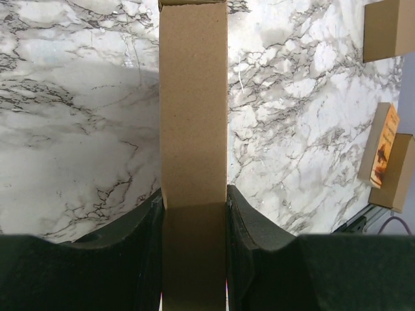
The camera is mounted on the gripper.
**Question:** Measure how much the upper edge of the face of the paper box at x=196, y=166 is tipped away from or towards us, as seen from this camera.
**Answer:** Towards us by 6°.

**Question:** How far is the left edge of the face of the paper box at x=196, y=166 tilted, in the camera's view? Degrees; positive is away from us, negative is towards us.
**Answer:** 3

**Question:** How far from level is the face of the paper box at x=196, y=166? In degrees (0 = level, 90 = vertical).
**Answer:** 40°.

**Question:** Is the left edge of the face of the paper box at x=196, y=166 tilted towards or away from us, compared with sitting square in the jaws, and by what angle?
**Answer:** 0°.

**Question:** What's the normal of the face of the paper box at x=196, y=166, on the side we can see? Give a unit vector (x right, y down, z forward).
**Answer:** x=-0.01, y=0.05, z=-1.00

